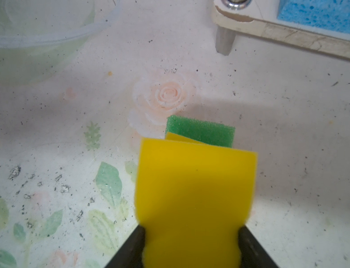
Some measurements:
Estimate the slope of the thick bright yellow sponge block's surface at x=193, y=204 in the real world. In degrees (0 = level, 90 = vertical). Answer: 2°
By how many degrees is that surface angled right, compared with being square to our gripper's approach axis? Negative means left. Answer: -3
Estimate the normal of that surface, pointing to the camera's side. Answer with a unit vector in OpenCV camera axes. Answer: (-0.13, -0.16, -0.98)
